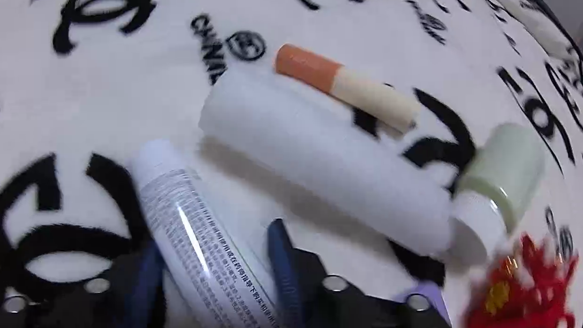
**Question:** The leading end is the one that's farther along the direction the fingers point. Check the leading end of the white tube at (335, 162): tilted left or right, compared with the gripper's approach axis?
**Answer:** Left

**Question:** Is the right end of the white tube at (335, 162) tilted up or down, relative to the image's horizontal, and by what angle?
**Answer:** 32° down

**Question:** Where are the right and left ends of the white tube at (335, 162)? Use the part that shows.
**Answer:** (452, 240) and (211, 91)

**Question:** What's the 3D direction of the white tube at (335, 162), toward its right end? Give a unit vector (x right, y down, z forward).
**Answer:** (0.86, 0.51, 0.00)

